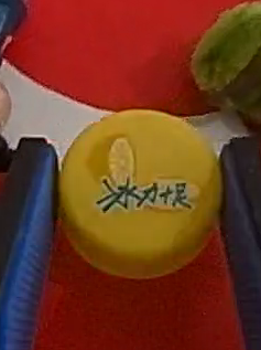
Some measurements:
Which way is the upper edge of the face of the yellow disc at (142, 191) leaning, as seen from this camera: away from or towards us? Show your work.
Normal (right, down, forward): x=0.02, y=-0.24, z=-0.97
Result: Away.
